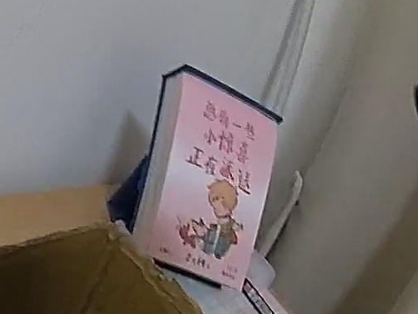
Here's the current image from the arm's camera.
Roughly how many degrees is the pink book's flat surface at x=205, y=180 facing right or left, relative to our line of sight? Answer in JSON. {"direction": "right", "degrees": 31}
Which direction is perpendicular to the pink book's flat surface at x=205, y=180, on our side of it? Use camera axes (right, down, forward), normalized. x=0.52, y=0.00, z=-0.85
